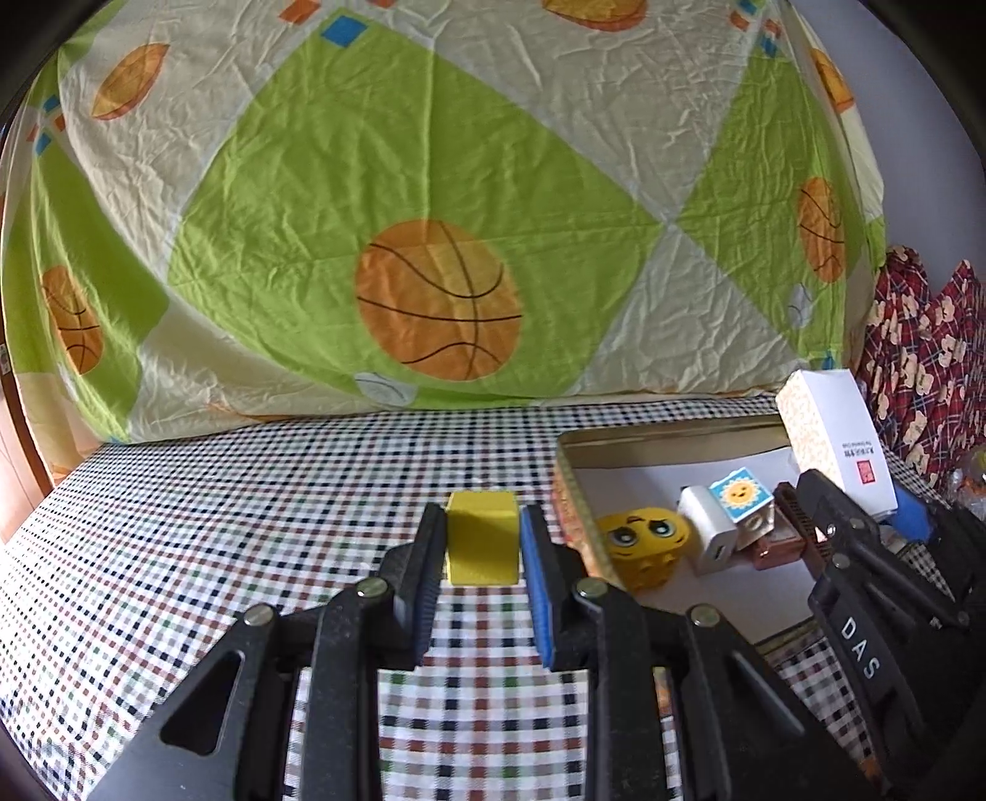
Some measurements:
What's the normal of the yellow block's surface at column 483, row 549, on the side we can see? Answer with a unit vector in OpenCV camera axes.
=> (-0.02, 0.12, -0.99)
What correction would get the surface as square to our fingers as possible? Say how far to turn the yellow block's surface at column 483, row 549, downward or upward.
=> turn it 5° downward
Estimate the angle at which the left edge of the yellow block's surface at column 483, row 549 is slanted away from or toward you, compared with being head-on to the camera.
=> 3° away from me
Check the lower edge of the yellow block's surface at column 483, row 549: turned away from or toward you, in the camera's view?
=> away from me
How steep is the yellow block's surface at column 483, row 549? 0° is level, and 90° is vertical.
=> 73°
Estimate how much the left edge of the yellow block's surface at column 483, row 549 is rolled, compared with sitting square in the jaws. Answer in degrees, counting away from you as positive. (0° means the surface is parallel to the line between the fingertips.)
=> 4
